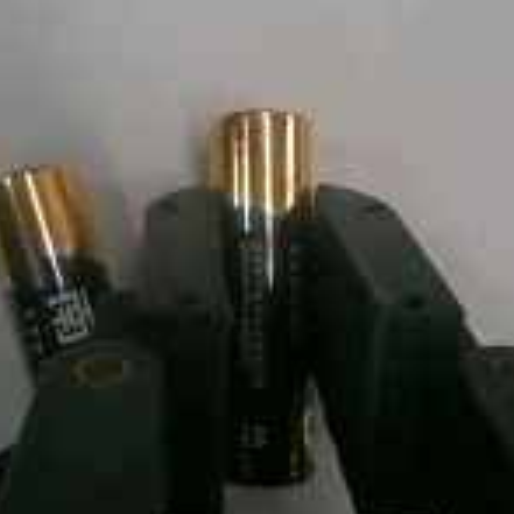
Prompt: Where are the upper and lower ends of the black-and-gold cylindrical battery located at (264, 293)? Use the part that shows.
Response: (255, 110) and (273, 484)

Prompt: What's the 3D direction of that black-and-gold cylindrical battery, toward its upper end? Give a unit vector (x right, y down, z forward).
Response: x=-0.05, y=-1.00, z=-0.01

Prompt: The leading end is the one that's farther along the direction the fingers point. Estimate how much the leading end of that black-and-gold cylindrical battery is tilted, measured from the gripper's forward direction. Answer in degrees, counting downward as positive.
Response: -70

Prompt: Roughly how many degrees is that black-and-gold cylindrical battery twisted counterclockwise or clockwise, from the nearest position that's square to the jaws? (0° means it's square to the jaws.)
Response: CCW by 3°

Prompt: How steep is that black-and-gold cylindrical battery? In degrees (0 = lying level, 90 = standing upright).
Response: 5°

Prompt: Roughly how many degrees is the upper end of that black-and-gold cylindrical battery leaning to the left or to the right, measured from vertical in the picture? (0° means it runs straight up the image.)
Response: Left by 3°

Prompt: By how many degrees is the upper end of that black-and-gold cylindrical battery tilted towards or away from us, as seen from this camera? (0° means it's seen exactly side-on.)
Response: Towards by 3°

